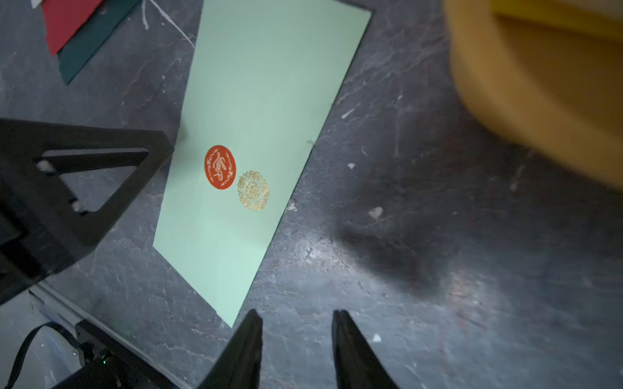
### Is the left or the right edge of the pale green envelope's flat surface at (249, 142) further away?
Left.

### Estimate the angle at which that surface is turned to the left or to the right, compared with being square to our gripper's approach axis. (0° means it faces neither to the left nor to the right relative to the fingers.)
26 degrees left.

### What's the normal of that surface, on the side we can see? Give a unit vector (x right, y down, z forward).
(-0.38, 0.16, -0.91)

